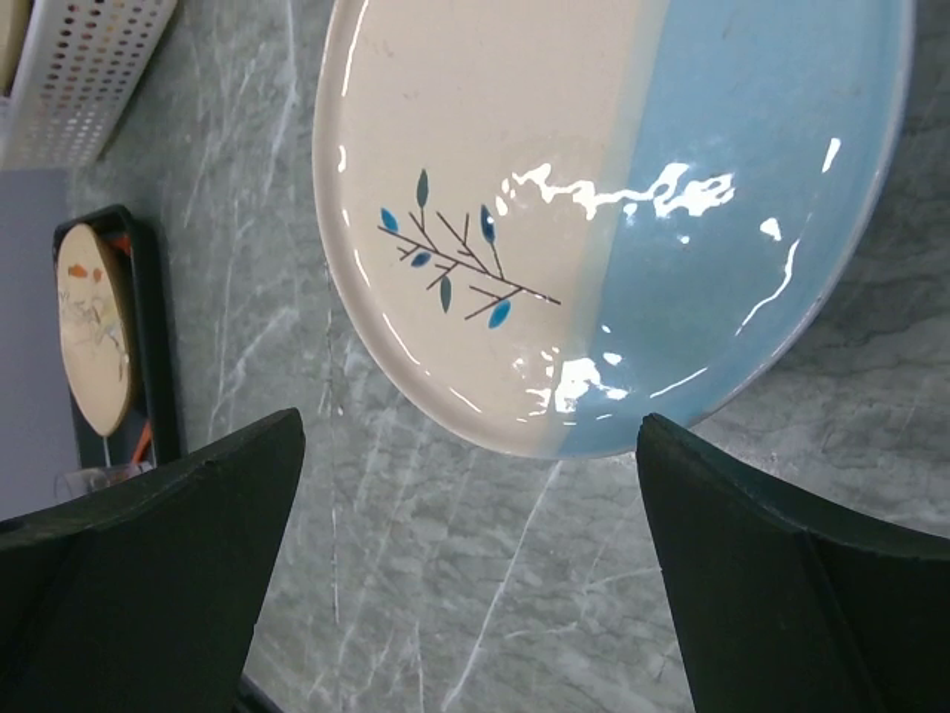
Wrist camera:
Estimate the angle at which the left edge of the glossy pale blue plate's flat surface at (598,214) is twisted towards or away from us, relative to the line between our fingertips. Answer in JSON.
{"direction": "away", "degrees": 41}
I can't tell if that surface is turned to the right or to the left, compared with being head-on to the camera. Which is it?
left
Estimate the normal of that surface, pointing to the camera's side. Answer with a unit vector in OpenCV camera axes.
(-0.68, 0.12, -0.72)
